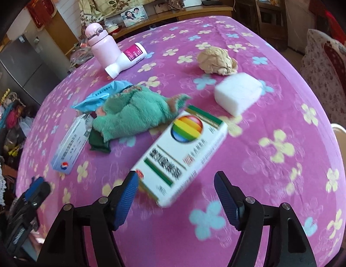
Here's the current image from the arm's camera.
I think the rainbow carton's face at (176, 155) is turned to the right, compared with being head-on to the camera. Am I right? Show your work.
Normal (right, down, forward): (-0.27, -0.46, -0.84)
Result: no
